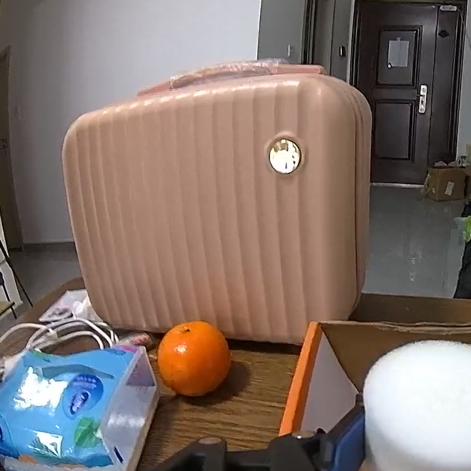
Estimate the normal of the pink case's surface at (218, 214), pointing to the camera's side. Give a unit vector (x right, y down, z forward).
[-0.41, 0.31, -0.86]
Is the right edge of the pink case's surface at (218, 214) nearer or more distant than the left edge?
Nearer
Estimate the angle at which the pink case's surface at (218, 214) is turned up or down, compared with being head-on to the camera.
Down by 17 deg
